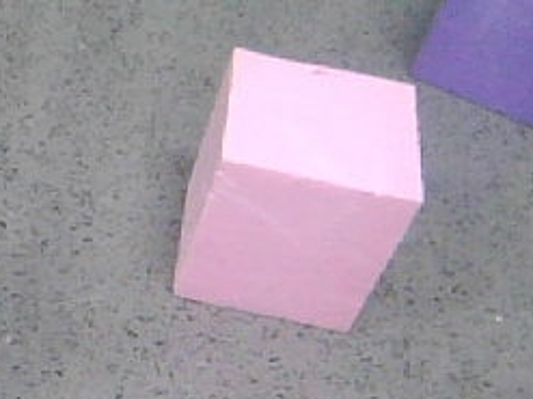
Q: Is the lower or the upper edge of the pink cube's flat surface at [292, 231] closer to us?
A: Upper
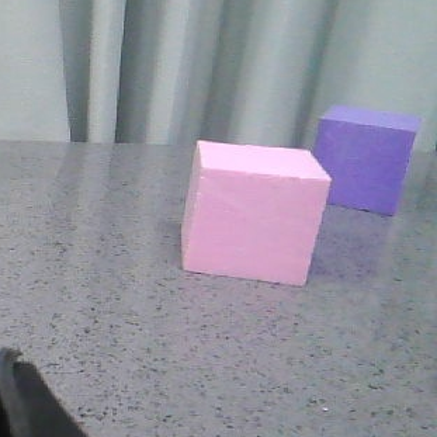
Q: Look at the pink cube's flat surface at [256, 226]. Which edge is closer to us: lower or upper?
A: Upper
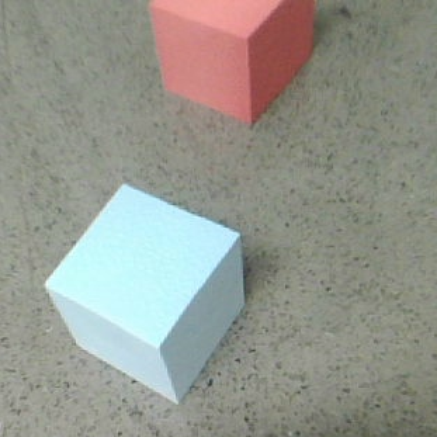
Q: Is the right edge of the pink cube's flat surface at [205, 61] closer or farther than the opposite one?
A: Closer
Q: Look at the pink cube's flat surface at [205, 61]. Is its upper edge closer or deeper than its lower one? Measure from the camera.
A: Closer
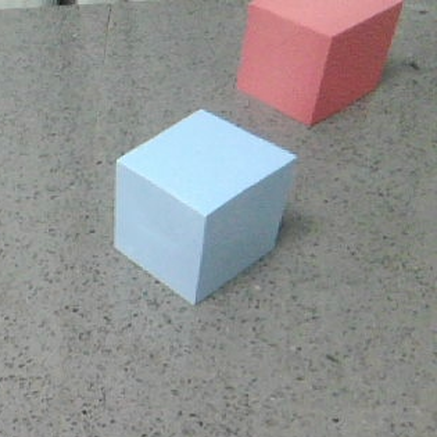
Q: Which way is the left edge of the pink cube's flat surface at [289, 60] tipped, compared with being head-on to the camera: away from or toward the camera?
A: Away
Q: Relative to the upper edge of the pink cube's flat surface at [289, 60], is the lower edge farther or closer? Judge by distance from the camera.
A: Farther
